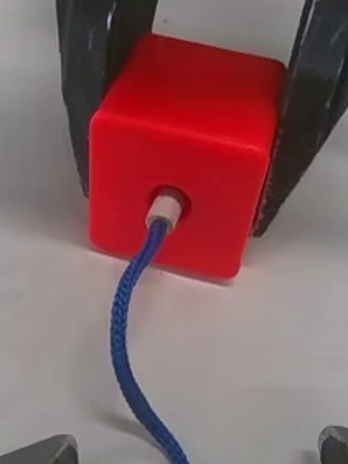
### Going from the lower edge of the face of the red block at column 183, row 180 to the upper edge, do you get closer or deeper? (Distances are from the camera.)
closer

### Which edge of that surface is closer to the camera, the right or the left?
right

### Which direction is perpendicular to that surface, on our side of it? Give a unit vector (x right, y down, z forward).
(-0.22, 0.58, -0.78)

